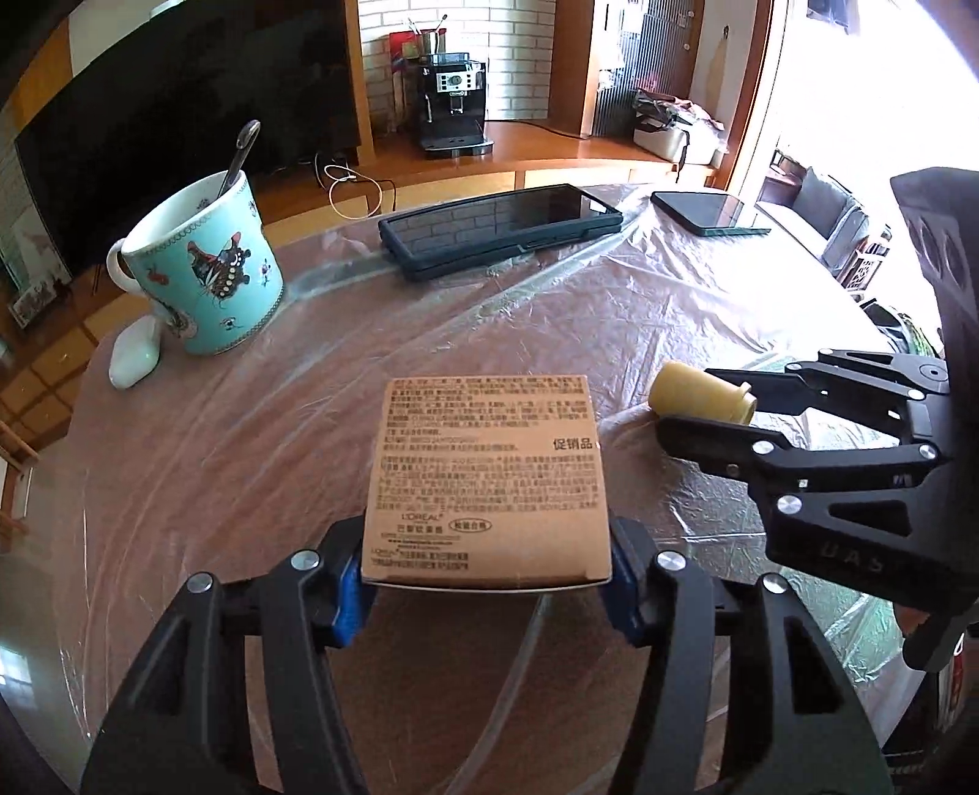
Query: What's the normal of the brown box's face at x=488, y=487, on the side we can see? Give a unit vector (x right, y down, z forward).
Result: (0.00, -0.54, -0.84)
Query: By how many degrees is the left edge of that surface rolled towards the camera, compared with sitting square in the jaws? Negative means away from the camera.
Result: -1
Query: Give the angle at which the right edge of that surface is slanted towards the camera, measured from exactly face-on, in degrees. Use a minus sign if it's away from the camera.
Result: 0
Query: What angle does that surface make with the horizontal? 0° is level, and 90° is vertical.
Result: 2 deg
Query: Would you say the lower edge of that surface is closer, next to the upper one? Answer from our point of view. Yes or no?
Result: yes
